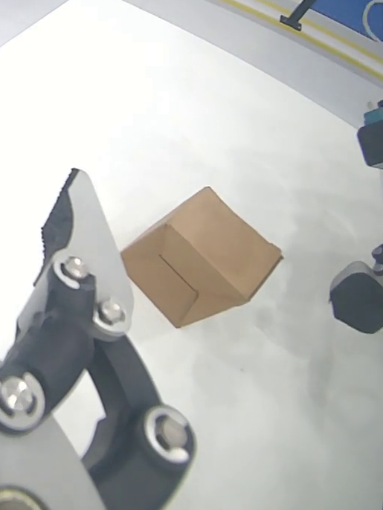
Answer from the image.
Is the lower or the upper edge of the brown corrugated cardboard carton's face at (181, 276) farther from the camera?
Lower
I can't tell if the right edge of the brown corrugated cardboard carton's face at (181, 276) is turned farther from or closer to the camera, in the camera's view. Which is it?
Closer
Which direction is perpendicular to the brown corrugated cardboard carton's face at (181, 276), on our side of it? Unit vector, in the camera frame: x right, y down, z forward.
x=-0.41, y=0.48, z=-0.77
